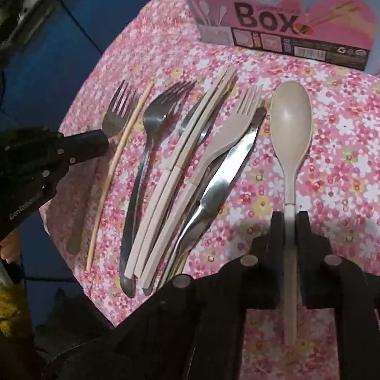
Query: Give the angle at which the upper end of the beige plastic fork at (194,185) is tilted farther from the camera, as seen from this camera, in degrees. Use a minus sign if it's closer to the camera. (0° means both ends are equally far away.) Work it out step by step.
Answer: Ends: upper (261,89); lower (140,287)
Axis, lower to upper (right, down, forward): (0.53, -0.84, -0.10)
Result: -5
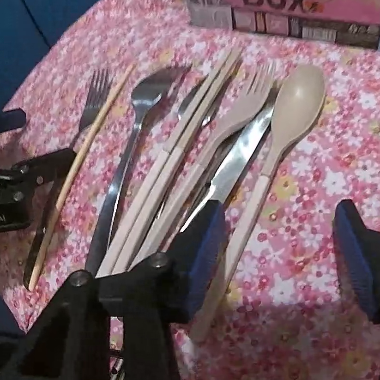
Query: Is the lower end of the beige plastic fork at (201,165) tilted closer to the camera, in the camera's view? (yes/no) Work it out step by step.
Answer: Ends: lower (135,268); upper (272,66)
Axis, upper to lower (right, down, forward): (-0.55, 0.82, -0.18)
Result: yes
